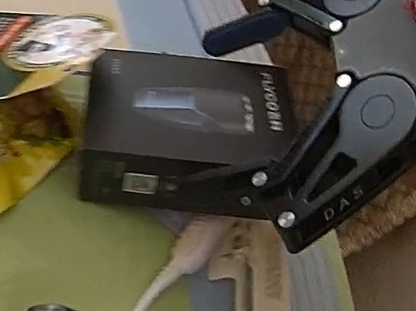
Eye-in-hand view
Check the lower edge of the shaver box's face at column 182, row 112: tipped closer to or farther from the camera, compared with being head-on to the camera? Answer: Closer
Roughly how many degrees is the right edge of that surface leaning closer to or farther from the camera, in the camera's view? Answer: Farther by 14°
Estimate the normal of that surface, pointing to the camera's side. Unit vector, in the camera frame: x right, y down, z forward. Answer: x=0.23, y=-0.61, z=-0.76
